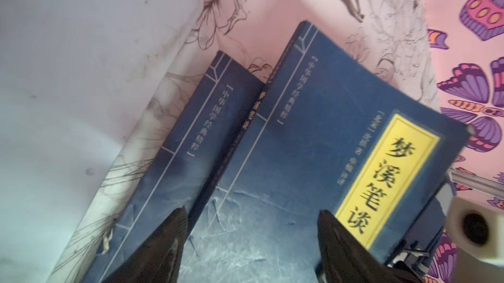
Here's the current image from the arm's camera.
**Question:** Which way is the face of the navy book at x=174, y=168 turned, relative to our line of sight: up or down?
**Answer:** Down

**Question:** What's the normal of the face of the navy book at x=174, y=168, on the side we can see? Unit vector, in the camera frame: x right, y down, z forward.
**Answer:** (0.30, 0.26, -0.92)

